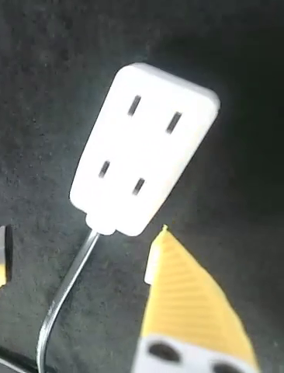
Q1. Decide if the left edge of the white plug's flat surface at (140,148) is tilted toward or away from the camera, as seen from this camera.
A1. away

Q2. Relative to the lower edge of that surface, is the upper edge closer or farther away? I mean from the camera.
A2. closer

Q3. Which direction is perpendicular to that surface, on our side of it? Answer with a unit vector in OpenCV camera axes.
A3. [-0.22, 0.33, -0.92]

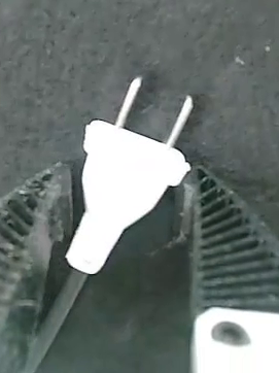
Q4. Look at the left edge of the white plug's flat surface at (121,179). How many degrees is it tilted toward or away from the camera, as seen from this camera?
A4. toward by 1°

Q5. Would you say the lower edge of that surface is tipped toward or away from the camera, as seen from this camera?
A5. away

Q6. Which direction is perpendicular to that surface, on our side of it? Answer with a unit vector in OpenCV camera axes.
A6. [0.06, 0.25, -0.97]

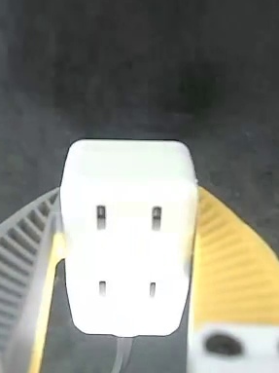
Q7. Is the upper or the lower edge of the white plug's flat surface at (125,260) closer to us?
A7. upper

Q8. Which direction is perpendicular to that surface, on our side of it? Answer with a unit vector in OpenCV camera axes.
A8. [0.01, 0.59, -0.81]

